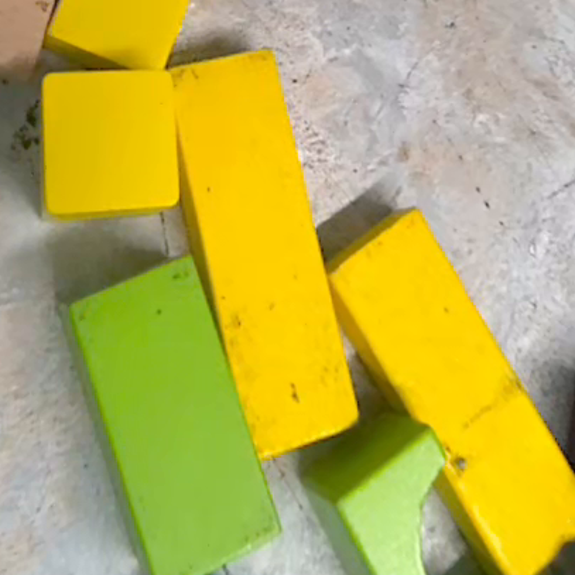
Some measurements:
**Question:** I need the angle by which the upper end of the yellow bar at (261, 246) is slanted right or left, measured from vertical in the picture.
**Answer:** Left by 12 degrees.

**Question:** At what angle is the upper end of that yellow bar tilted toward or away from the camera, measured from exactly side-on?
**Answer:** Toward by 1 degree.

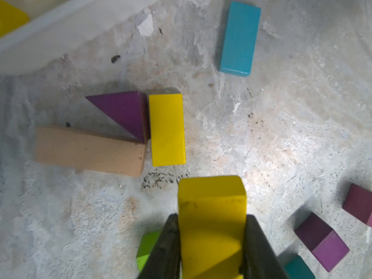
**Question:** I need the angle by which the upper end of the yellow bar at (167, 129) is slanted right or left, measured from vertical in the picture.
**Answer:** Left by 4 degrees.

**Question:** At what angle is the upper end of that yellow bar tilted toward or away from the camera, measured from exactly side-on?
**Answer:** Toward by 7 degrees.

